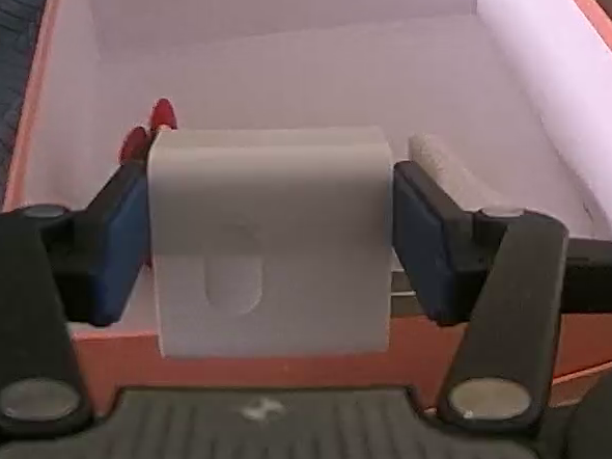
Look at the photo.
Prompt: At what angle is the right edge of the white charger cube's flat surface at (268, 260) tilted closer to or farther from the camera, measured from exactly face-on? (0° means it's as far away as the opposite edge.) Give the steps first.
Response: Normal (right, down, forward): [0.07, 0.40, -0.91]
Result: 2° farther from the camera.

